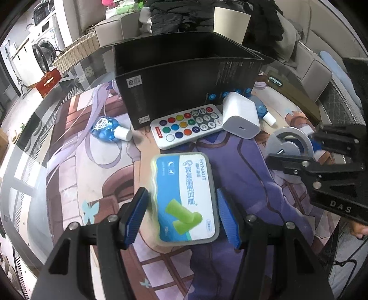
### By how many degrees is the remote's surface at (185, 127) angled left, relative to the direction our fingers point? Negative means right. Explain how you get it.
Normal (right, down, forward): x=0.04, y=-0.48, z=-0.88
Fingers: x=-0.02, y=-0.24, z=0.97
Result: -1

